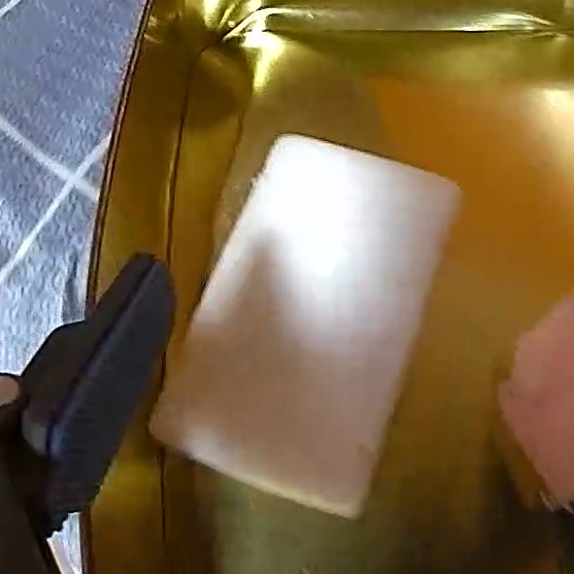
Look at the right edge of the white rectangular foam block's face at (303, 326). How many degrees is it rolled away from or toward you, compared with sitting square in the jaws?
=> 1° away
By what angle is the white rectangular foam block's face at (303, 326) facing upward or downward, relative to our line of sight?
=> 12° up
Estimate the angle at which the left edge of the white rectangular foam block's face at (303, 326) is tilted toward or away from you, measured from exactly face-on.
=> 4° away
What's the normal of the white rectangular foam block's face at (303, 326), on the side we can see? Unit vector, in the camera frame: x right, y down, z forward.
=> (-0.09, -0.26, -0.96)
